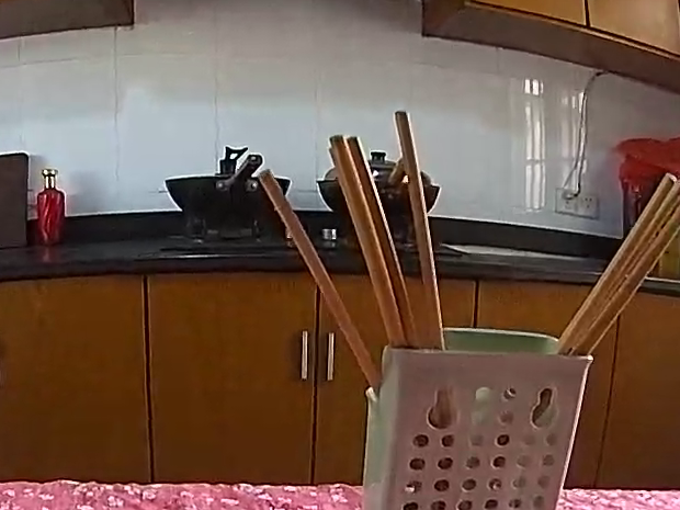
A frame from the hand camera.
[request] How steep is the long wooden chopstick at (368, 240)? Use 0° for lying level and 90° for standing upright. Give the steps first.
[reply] Ends: lower (399, 347); upper (333, 135)
Axis, upper to lower (right, down, forward): [0.28, 0.88, 0.39]
Up: [0.04, -1.00, -0.03]
Result: 61°
